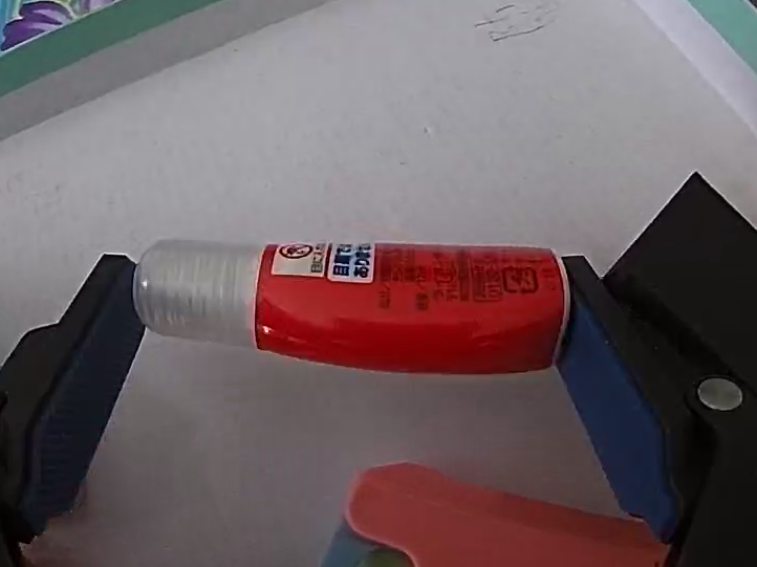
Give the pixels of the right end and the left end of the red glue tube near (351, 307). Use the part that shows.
(568, 311) and (134, 287)
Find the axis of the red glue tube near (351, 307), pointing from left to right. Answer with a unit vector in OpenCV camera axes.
x=1.00, y=0.05, z=-0.04
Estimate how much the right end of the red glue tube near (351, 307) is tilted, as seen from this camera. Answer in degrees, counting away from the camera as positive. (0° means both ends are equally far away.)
-5
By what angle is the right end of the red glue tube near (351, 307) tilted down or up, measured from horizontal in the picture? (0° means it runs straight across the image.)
down by 3 degrees
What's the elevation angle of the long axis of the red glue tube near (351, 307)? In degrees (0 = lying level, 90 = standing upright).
4 degrees
